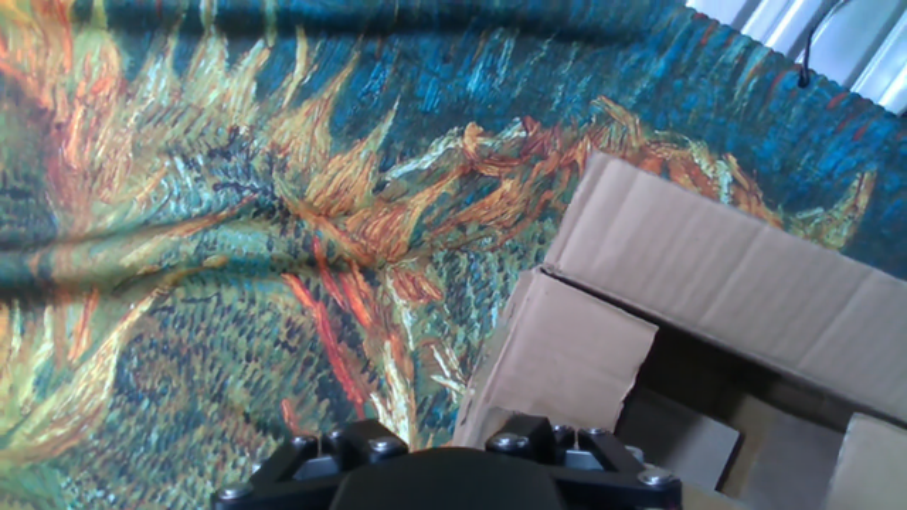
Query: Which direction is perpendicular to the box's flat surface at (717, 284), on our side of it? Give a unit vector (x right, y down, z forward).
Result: (-0.23, 0.32, -0.92)
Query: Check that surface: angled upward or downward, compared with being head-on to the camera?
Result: downward
